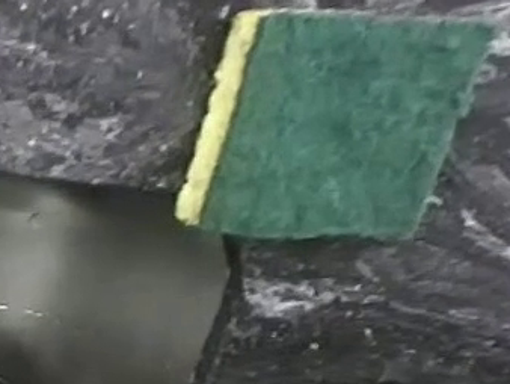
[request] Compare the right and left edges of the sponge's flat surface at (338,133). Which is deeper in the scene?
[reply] right
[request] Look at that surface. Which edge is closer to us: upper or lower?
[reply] upper
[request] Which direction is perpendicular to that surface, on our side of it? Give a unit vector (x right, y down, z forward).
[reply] (0.53, 0.27, -0.81)
